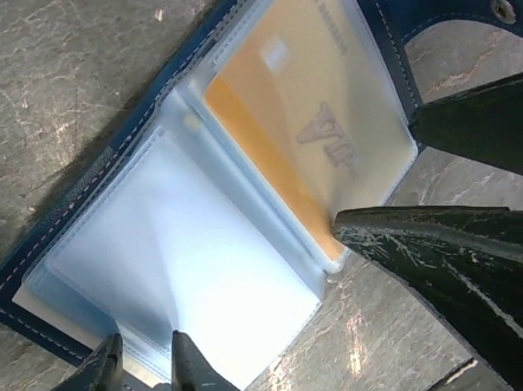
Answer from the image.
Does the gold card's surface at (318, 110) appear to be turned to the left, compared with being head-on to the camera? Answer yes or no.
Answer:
No.
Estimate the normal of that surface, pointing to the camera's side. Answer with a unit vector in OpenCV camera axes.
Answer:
x=0.65, y=0.14, z=-0.75
